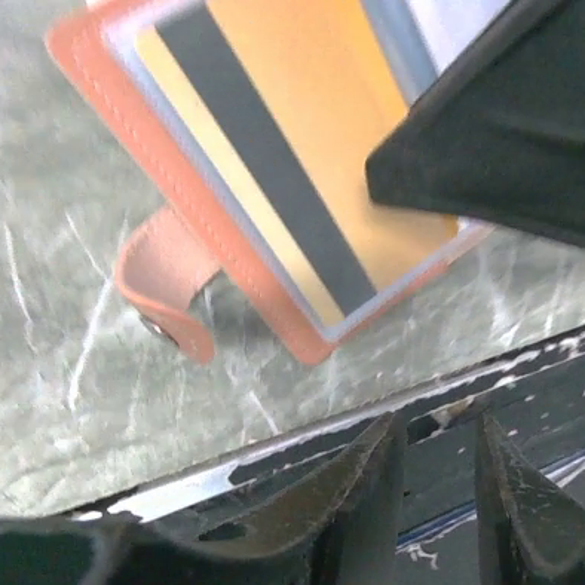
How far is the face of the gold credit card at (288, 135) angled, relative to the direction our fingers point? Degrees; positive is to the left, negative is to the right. -27
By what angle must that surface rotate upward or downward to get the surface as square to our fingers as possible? Turn it down by 21°
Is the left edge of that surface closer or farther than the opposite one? Closer
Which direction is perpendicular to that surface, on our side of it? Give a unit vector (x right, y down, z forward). x=0.17, y=0.34, z=-0.92
